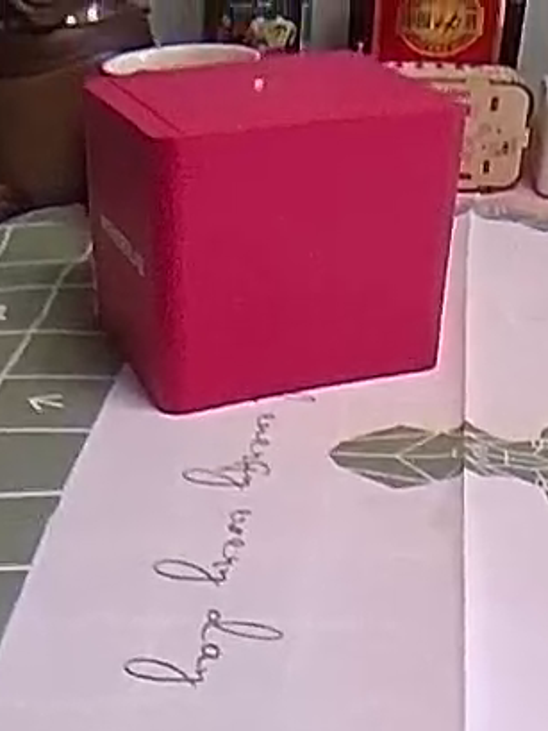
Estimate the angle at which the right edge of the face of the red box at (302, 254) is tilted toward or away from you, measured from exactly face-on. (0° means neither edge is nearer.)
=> 21° away from me
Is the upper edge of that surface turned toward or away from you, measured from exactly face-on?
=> toward me
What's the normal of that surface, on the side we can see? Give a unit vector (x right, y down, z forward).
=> (0.33, 0.39, -0.86)
